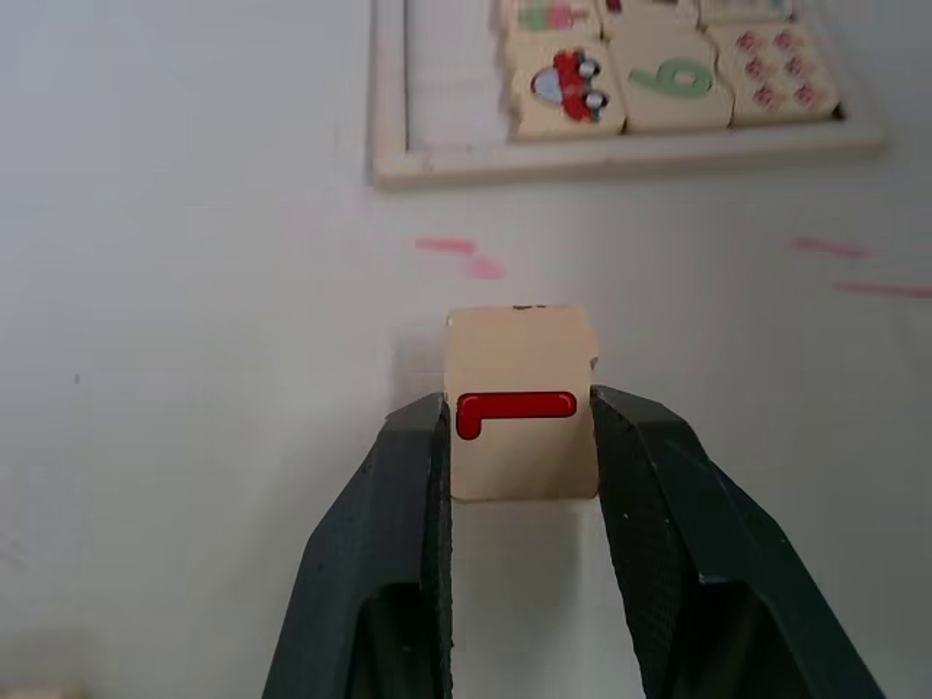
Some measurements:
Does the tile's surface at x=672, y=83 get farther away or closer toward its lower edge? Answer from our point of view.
closer
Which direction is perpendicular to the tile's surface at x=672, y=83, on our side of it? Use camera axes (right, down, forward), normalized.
(-0.02, -0.44, -0.90)
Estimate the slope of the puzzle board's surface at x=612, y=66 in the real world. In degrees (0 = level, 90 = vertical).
0°
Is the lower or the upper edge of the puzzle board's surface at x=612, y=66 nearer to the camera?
the lower edge
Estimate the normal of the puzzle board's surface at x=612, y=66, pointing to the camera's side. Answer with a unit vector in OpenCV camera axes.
(-0.05, -0.43, -0.90)
